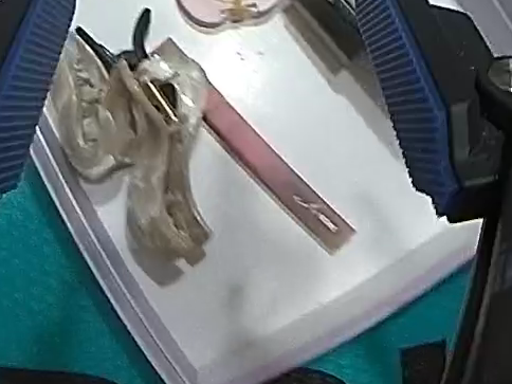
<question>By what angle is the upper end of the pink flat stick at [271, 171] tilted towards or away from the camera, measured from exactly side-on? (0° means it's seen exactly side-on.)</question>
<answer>Towards the camera by 10 degrees.</answer>
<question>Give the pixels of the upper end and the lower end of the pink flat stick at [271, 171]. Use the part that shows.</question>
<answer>[201, 94] and [344, 245]</answer>
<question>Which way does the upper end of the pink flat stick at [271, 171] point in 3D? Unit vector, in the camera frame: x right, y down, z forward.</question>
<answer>x=-0.65, y=-0.74, z=-0.18</answer>
